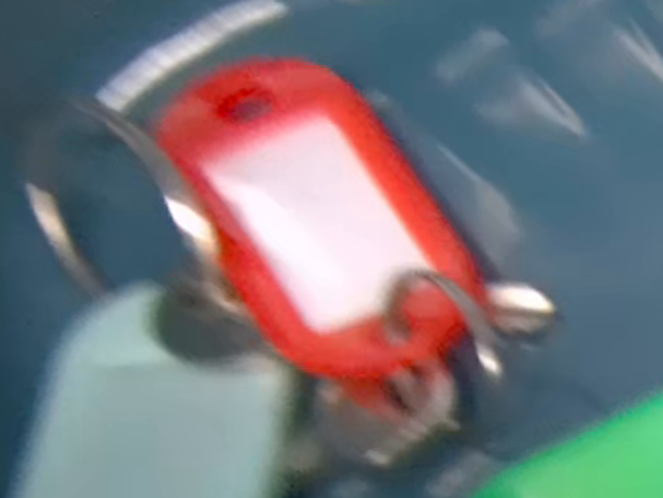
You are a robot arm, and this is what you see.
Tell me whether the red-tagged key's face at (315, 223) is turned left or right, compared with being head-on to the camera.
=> Left.
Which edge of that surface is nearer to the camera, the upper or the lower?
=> The lower edge.
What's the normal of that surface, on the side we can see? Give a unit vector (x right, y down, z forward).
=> (-0.60, -0.49, -0.64)
